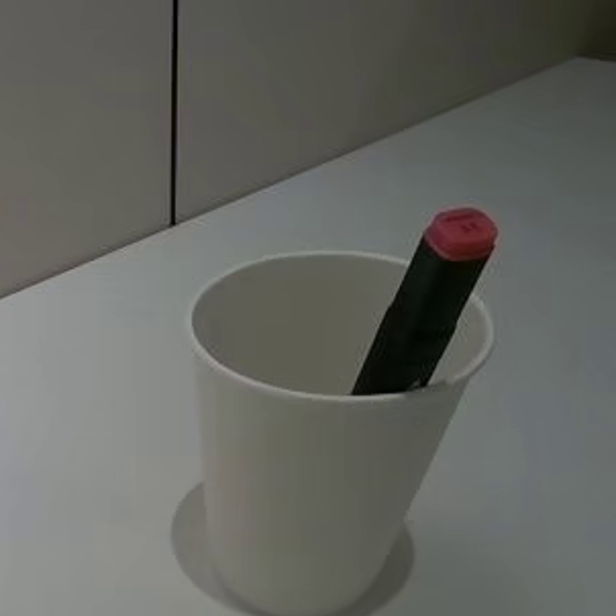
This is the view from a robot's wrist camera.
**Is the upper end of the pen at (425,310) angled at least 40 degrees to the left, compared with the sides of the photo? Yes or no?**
no

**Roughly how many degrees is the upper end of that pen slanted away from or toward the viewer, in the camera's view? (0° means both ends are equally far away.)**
38 degrees toward

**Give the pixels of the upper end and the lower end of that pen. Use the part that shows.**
(471,208) and (383,404)

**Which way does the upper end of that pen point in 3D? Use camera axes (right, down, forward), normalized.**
(0.19, -0.76, -0.63)

